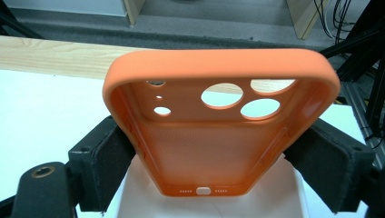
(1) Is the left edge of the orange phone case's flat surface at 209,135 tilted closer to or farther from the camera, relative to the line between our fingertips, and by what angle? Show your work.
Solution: Normal (right, down, forward): [-0.01, 0.77, -0.64]
Line between the fingertips: [1.00, 0.01, 0.01]
Result: 1° farther from the camera
